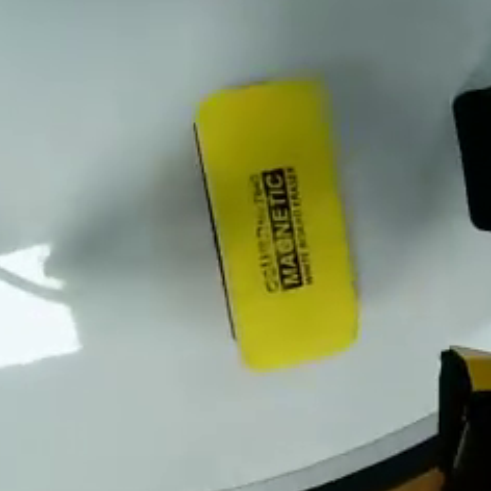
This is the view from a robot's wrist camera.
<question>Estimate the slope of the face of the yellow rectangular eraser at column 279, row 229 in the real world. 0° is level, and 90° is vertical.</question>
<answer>1 degree</answer>
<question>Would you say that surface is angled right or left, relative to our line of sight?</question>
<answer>right</answer>
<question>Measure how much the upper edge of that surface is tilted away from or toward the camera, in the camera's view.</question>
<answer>toward by 6 degrees</answer>
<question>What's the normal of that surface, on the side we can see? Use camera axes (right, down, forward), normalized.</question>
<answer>[0.16, 0.14, -0.98]</answer>
